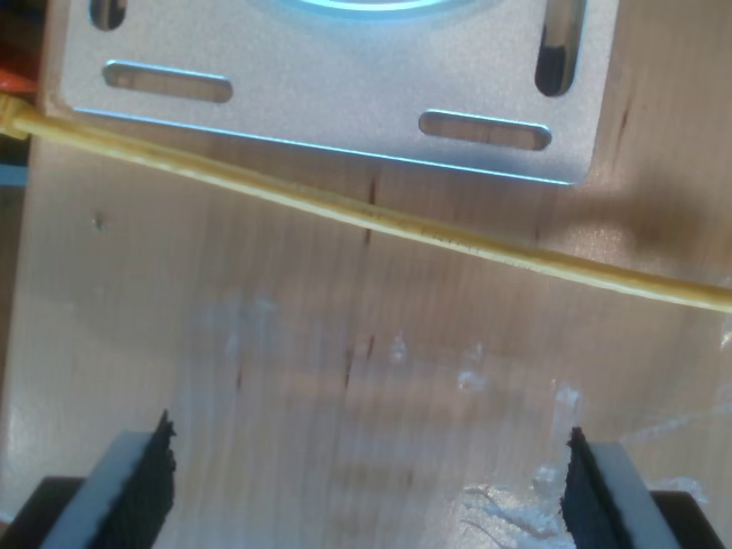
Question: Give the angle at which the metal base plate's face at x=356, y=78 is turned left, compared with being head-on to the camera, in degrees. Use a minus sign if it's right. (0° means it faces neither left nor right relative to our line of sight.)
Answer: 2

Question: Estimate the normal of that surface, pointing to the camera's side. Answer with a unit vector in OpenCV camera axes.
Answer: [-0.02, 0.13, -0.99]

